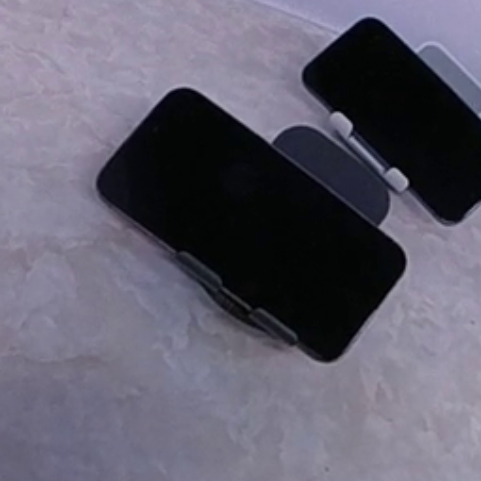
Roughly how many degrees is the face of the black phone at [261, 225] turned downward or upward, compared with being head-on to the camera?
Up by 12 degrees.
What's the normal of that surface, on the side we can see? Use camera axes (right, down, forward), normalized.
(0.10, -0.19, -0.98)
